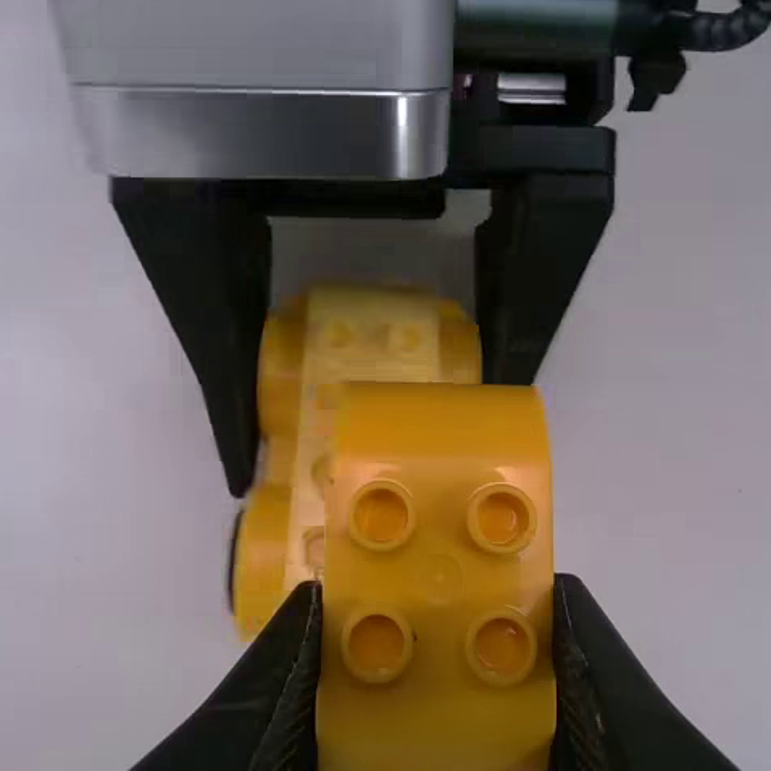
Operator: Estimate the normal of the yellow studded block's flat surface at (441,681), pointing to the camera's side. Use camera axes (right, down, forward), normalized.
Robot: [-0.08, -0.18, -0.98]
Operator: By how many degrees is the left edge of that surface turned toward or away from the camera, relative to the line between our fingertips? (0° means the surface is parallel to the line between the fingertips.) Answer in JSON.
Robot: {"direction": "away", "degrees": 2}
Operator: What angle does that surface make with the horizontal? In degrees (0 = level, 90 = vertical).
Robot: 7 degrees.
